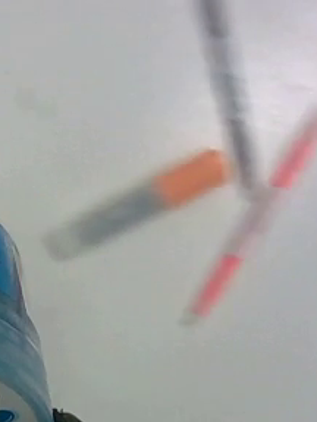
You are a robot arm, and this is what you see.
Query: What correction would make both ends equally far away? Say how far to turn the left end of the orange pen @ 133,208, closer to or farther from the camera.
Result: Turn it closer to the camera by 2 deg
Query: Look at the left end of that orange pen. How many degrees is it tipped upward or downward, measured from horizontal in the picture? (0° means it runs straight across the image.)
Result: Down by 26 deg
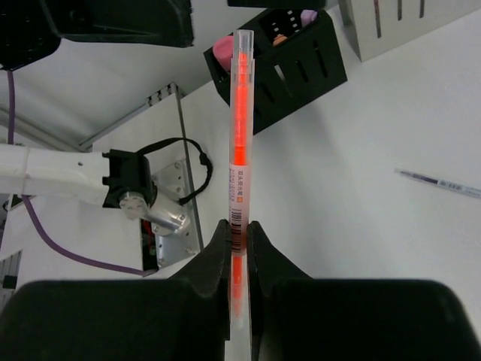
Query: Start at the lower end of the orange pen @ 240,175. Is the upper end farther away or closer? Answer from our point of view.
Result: Closer
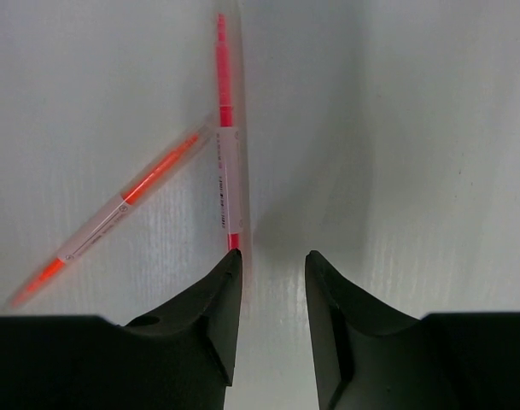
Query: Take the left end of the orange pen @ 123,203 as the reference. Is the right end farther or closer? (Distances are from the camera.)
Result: Closer
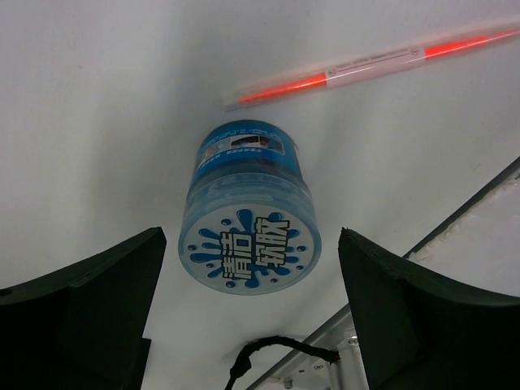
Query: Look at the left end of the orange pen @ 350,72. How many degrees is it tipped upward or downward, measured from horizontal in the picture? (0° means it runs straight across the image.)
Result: Down by 14 deg
